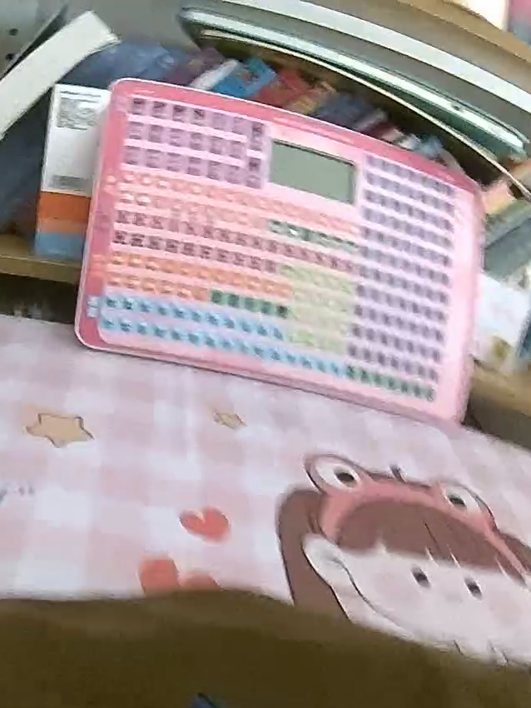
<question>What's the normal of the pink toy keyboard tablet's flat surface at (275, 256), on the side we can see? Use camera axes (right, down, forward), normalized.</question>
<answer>(0.28, -0.03, -0.96)</answer>
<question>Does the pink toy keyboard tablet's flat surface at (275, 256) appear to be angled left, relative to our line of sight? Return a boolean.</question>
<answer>false</answer>
